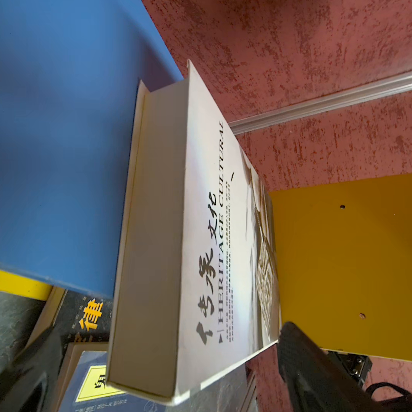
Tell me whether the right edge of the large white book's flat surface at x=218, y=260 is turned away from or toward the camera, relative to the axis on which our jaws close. Away
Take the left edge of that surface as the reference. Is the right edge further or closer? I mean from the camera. Further
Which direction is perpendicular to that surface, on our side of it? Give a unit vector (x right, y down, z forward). (0.91, -0.12, -0.39)
